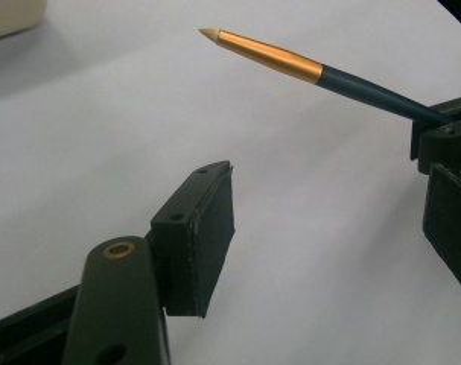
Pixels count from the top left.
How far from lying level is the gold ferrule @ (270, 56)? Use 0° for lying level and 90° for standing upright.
2°

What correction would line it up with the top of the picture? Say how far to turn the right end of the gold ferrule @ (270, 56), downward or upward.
turn it up by 21°

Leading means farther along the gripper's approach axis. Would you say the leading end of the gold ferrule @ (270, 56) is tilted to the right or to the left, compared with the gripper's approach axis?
right

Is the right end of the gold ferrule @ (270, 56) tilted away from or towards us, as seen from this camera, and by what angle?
away by 14°

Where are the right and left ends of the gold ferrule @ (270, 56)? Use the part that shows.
(320, 75) and (217, 36)

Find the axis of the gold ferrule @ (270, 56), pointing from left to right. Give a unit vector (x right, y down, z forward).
[0.96, 0.20, 0.22]

